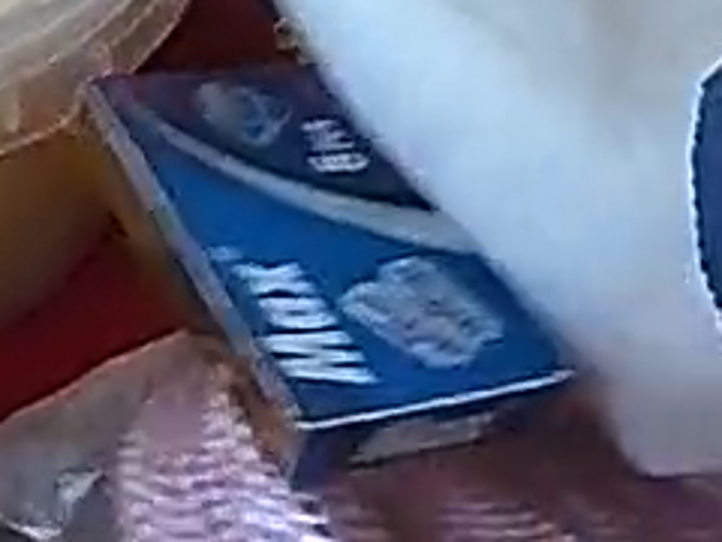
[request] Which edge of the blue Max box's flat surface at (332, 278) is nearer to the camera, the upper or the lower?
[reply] the lower edge
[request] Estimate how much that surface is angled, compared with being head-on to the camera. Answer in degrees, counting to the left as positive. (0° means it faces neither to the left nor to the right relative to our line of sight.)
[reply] -13
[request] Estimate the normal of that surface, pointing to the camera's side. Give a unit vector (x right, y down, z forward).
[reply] [0.18, -0.67, -0.72]
